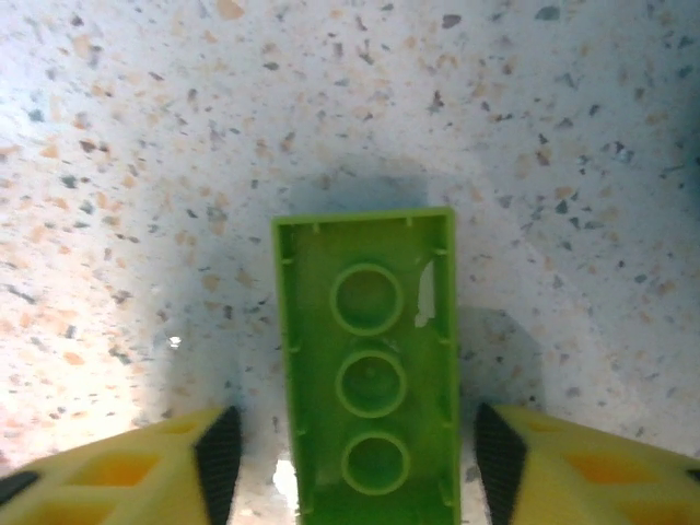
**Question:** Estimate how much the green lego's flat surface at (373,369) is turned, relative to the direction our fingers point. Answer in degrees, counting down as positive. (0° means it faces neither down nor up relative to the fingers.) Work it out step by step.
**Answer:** Normal (right, down, forward): x=0.04, y=0.12, z=-0.99
Fingers: x=0.01, y=-0.43, z=0.90
Result: -18

